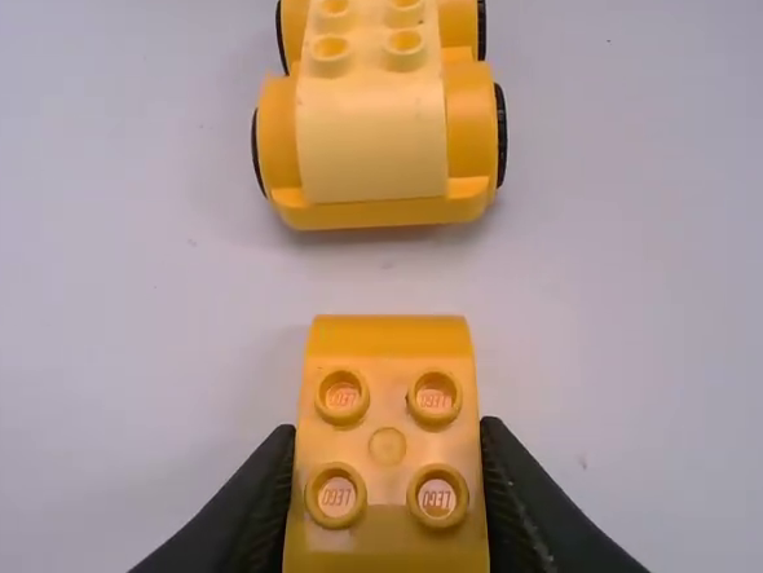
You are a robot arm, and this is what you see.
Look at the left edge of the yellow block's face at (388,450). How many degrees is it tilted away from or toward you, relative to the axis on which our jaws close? 2 degrees away
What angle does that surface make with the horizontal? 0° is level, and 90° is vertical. 3 degrees
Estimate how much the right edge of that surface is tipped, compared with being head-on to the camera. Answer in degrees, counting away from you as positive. -2
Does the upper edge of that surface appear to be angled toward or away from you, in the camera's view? away
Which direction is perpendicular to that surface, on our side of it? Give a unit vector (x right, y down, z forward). (-0.05, -0.46, -0.89)
